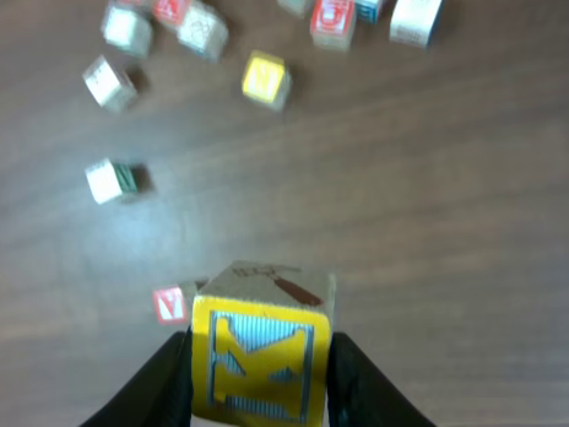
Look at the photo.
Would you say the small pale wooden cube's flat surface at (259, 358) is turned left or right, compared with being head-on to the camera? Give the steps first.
Normal (right, down, forward): [-0.13, 0.14, -0.98]
Result: left
